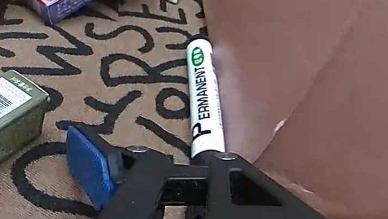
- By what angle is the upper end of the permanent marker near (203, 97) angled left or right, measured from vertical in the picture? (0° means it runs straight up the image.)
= 6° left
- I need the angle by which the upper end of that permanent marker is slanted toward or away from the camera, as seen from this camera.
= 50° away
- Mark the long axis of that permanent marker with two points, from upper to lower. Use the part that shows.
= (196, 39) and (208, 155)
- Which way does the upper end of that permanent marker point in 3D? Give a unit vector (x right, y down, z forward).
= [-0.06, -0.67, 0.74]
